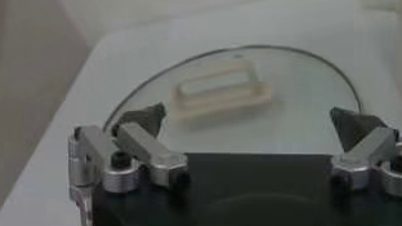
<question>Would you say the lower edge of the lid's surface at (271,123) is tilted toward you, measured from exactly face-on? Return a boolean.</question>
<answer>True</answer>
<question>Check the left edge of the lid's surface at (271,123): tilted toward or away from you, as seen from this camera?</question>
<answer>Away.</answer>
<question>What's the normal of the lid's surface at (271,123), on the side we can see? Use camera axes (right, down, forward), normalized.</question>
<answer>(-0.24, -0.74, -0.63)</answer>
